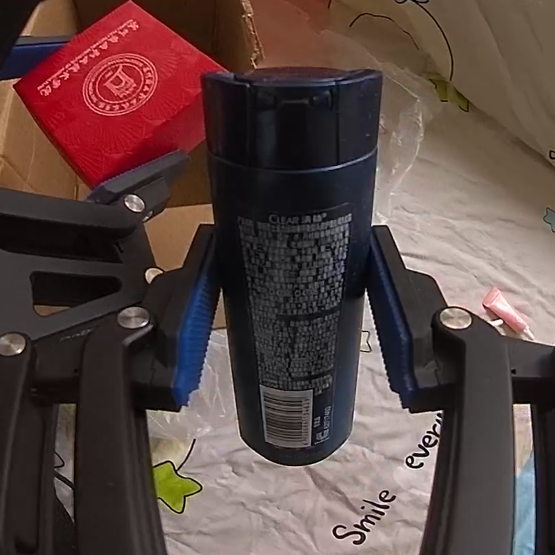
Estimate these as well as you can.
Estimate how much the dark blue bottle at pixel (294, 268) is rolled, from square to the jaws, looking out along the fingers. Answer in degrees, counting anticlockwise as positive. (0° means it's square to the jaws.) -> 2
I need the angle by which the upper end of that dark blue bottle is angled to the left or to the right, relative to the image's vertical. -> Left by 2°
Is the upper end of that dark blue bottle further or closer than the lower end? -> Closer
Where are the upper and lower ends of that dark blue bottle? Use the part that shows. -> (288, 68) and (299, 465)
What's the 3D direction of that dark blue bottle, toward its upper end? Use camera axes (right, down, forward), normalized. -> (-0.04, -0.87, -0.49)
